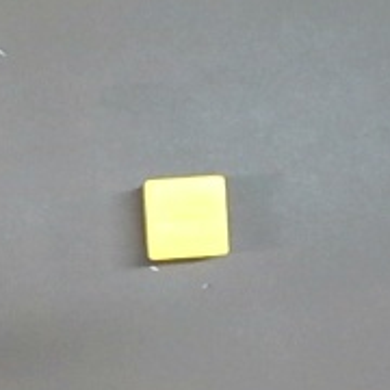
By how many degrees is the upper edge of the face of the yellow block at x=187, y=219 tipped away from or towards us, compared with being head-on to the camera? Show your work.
Normal (right, down, forward): (0.07, -0.07, -1.00)
Result: 2 degrees away
